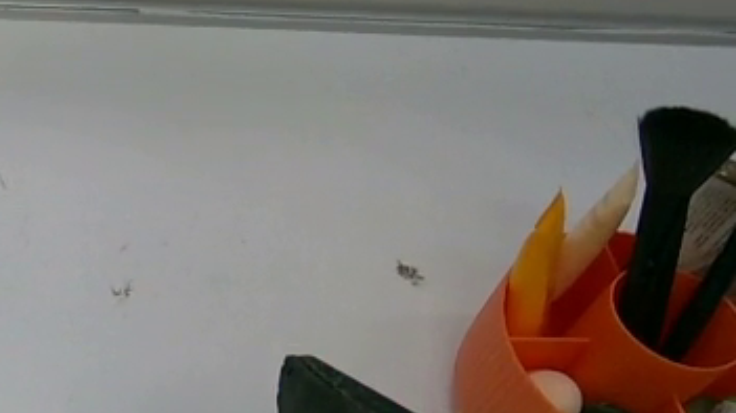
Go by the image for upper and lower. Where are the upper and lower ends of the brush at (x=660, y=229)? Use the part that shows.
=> (x=687, y=108) and (x=634, y=344)
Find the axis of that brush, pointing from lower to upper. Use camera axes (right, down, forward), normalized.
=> [0.01, -0.89, -0.45]
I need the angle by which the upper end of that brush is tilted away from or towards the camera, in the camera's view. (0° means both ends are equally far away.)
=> Towards by 27 degrees
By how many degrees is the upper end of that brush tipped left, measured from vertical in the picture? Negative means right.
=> -13
